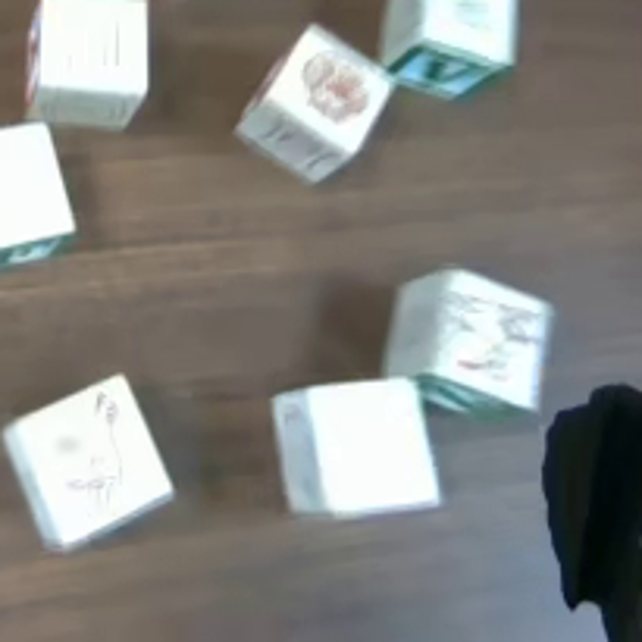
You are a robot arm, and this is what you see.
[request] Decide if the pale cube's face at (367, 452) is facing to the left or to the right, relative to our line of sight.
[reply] Right
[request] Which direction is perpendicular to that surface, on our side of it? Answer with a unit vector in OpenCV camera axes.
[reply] [0.38, -0.14, -0.91]
